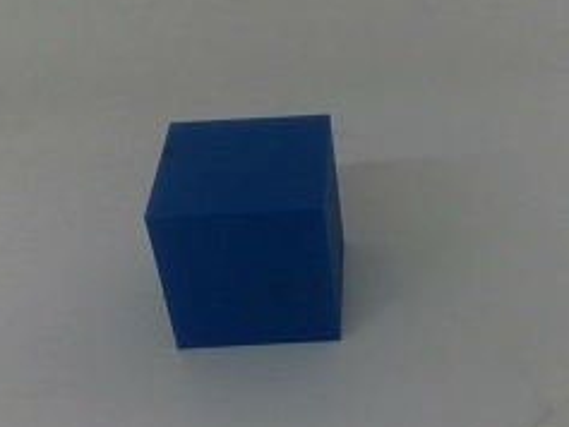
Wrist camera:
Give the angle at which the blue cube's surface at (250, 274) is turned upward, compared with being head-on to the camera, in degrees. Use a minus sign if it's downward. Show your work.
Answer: Normal (right, down, forward): x=-0.03, y=0.61, z=-0.79
Result: -41
